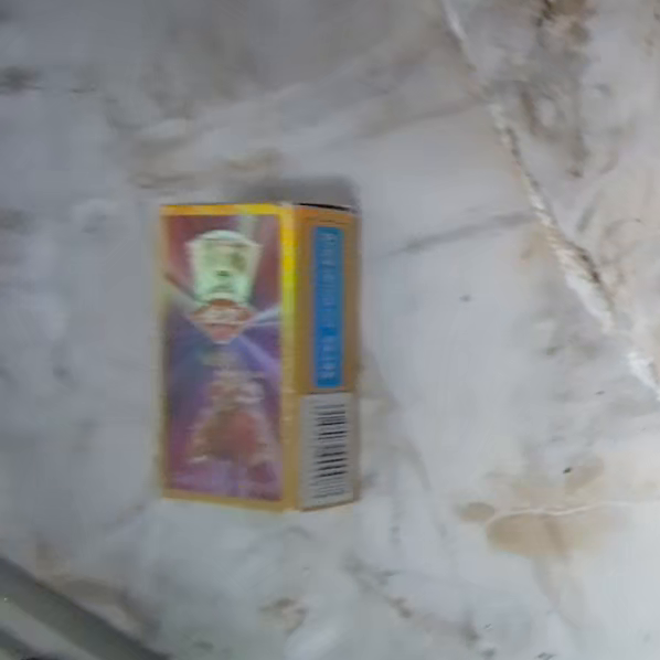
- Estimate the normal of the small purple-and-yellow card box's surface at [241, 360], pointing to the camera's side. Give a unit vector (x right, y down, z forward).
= (-0.83, -0.01, -0.55)
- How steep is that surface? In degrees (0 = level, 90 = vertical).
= 2 deg
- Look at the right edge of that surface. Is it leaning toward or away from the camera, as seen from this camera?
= toward
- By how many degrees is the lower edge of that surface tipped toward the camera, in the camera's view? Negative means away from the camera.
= -2
